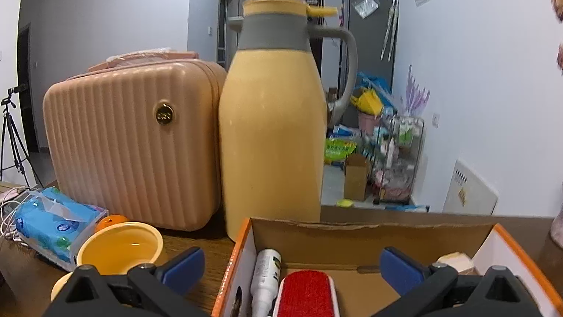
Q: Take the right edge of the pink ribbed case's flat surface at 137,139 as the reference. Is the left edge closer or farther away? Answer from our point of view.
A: farther away
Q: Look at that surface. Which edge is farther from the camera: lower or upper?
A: lower
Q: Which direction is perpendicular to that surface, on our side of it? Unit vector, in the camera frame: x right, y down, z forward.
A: (-0.08, 0.34, -0.94)
